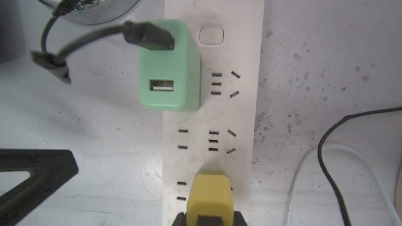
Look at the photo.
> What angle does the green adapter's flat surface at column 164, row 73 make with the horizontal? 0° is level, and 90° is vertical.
2°
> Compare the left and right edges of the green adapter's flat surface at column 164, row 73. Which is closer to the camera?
the right edge
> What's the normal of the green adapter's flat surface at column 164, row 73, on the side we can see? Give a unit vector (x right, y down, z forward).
[-0.13, -0.04, -0.99]
